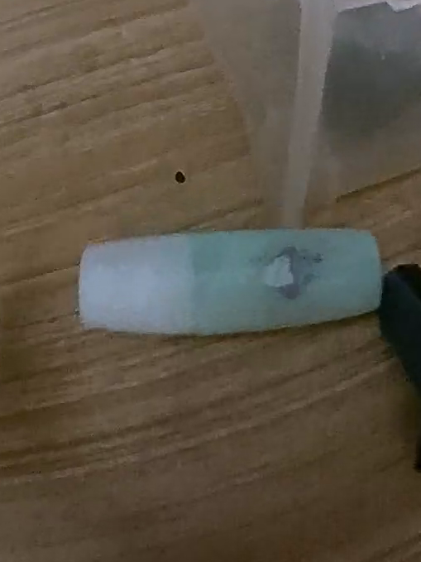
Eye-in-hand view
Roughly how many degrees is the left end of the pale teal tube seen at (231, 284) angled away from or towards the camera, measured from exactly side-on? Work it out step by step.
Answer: Ends: left (77, 287); right (384, 271)
Axis, right to left (right, down, forward): (-1.00, 0.04, 0.05)
Result: 1 degree away
